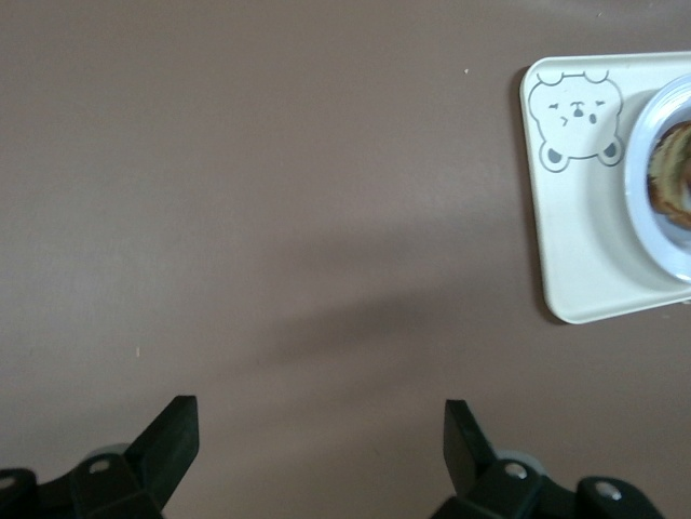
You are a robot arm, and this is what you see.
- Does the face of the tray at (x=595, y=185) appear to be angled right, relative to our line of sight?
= yes
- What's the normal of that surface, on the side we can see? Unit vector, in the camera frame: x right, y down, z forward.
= [0.22, -0.01, -0.98]
